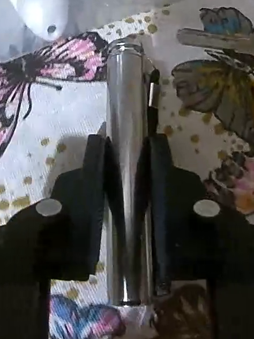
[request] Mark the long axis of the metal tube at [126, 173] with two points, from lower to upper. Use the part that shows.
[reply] [128, 305] and [125, 39]
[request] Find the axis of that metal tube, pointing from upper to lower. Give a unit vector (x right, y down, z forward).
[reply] x=0.01, y=0.95, z=-0.32
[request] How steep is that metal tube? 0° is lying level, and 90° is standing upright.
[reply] 7 deg.
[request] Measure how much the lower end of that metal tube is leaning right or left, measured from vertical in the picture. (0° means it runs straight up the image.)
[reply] 1 deg right.
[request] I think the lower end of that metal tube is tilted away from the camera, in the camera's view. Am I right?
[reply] No.
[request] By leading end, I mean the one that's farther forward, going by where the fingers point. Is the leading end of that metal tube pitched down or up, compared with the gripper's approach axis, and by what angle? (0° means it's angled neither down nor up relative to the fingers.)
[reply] 38 deg up.
